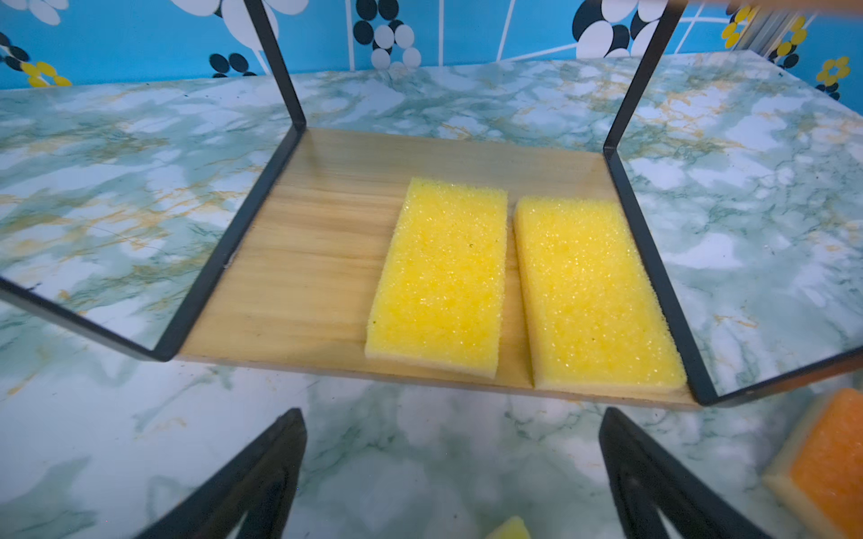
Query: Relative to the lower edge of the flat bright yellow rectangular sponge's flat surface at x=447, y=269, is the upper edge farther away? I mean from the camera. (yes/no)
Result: yes
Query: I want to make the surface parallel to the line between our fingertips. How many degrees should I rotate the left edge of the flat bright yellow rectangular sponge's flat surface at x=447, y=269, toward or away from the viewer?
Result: turn it 2° away from the viewer
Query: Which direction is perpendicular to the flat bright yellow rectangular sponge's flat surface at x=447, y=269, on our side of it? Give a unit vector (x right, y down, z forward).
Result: [-0.01, -0.54, -0.84]
